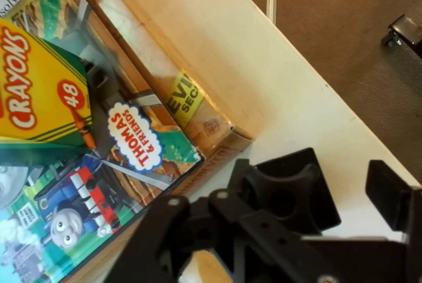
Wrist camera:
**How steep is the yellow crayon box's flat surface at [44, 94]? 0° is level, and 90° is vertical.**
90 degrees

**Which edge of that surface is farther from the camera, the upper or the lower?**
the upper edge

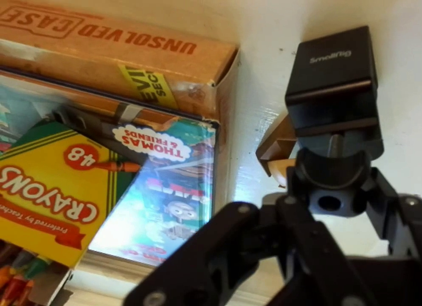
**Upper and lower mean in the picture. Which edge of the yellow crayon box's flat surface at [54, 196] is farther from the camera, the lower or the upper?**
the upper edge

